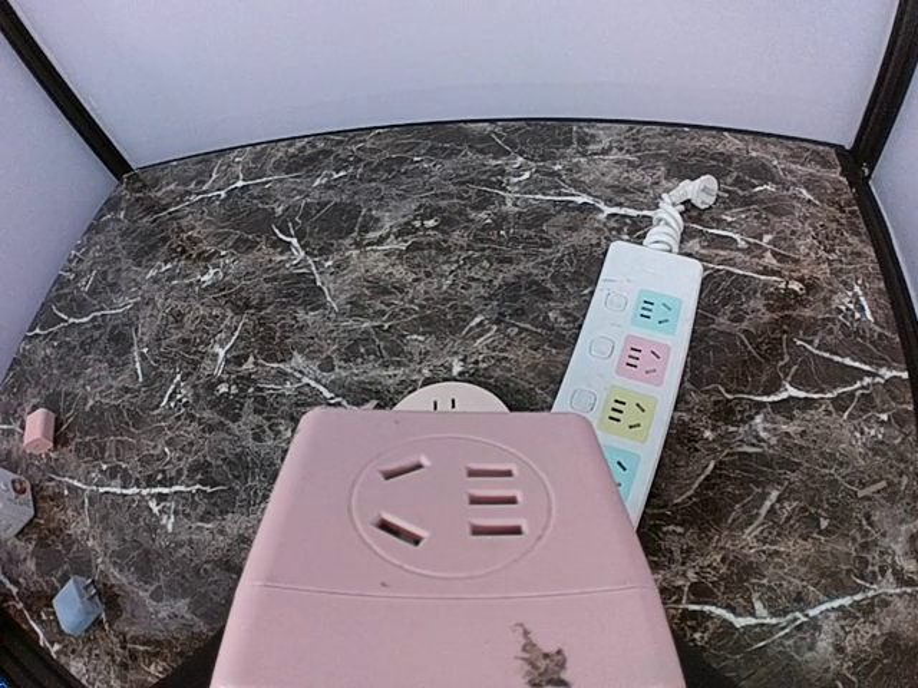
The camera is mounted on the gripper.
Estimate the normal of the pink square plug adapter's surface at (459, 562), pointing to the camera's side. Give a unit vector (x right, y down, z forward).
(0.04, -0.89, -0.46)
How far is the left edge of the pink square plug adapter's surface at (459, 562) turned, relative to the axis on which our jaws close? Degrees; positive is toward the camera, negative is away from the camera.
2
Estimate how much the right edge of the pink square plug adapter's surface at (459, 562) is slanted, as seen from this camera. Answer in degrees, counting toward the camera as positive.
-4
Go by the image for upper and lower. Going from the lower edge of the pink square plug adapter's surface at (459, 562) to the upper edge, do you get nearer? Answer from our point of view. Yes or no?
no
